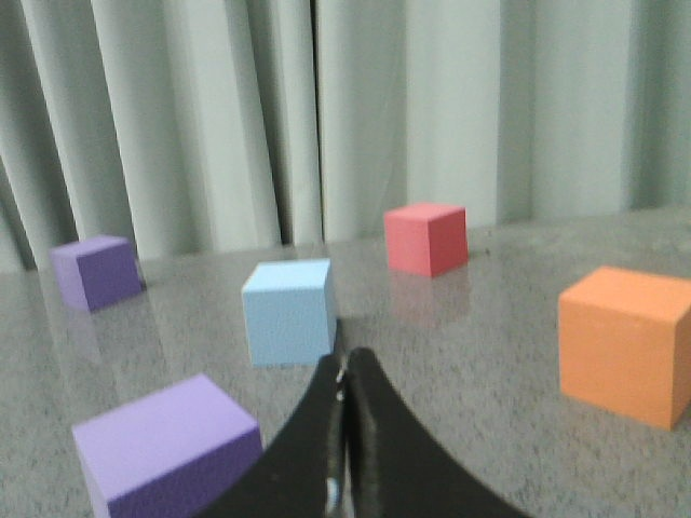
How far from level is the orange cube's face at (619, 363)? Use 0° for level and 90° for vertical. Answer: 90 deg
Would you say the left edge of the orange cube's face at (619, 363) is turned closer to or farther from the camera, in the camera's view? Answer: farther from the camera
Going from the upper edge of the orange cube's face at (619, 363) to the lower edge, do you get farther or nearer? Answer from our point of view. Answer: farther
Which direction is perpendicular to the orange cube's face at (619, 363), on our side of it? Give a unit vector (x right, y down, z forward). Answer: x=-0.73, y=0.28, z=-0.62
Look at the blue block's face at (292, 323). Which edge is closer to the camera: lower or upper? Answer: the upper edge
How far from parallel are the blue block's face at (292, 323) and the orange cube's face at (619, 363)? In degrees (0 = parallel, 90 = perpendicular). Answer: 45 deg
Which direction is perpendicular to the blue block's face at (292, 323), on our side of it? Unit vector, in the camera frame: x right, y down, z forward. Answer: x=-0.04, y=0.30, z=-0.95
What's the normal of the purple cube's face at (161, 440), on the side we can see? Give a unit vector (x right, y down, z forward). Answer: x=-0.10, y=-0.94, z=-0.31
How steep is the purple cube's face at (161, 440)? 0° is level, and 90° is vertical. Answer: 1 deg
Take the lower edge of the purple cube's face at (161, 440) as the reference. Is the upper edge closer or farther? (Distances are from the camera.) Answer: farther
